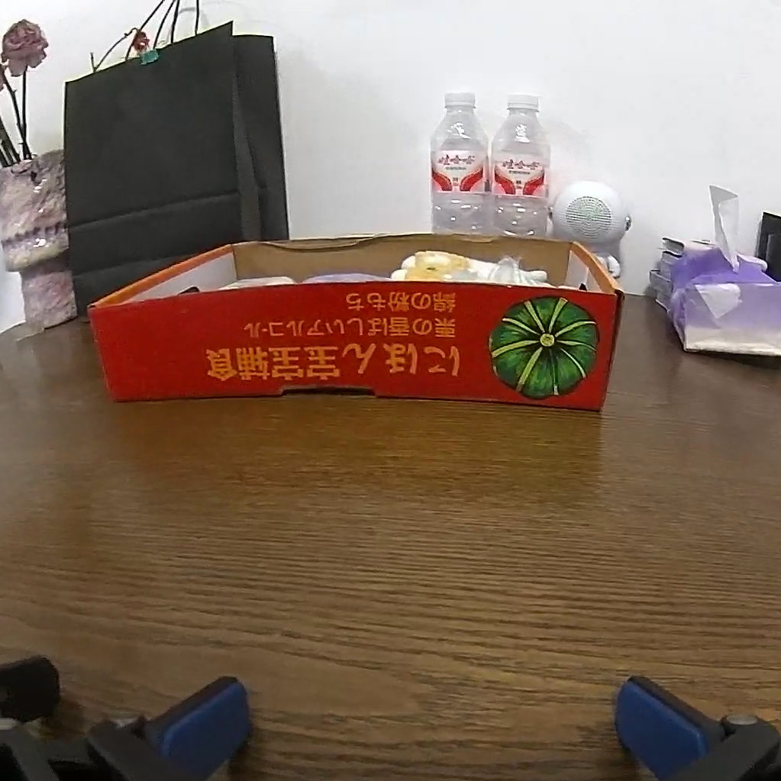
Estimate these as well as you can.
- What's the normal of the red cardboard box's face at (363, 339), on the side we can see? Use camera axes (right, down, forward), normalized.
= [-0.17, 0.42, -0.89]
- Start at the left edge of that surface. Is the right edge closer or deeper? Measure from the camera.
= closer
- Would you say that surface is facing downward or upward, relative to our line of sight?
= downward
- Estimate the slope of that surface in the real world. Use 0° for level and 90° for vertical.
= 88 degrees
